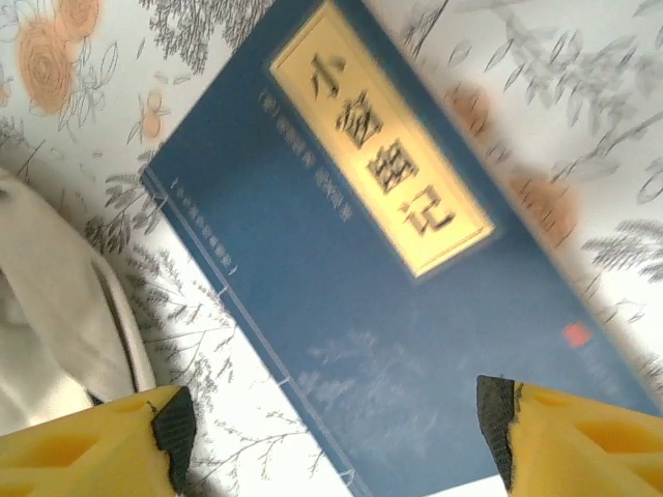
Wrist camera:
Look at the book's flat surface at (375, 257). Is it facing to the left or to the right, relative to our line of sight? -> left
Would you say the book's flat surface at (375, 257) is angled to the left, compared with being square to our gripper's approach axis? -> yes
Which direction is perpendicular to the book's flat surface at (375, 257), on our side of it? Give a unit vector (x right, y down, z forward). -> x=-0.42, y=0.26, z=-0.87
